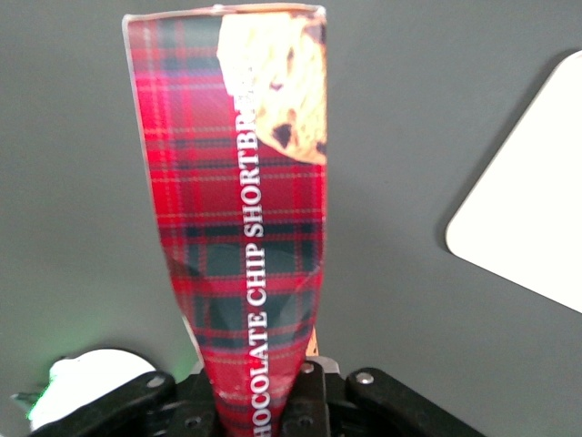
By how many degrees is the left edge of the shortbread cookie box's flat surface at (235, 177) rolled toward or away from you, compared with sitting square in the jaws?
toward by 3°
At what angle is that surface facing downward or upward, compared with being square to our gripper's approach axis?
down by 5°
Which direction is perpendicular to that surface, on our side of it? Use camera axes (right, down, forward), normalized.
(0.05, 0.23, -0.97)
